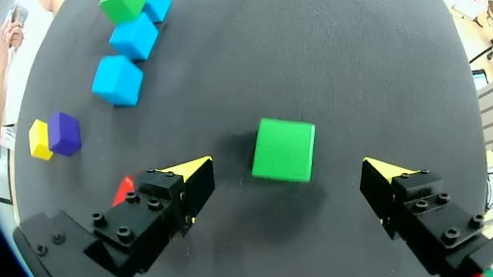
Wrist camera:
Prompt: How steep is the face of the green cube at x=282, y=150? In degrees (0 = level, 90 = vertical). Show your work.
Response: Normal (right, down, forward): (-0.15, -0.13, -0.98)
Up: (-0.13, -0.14, -0.98)
Result: 1°.

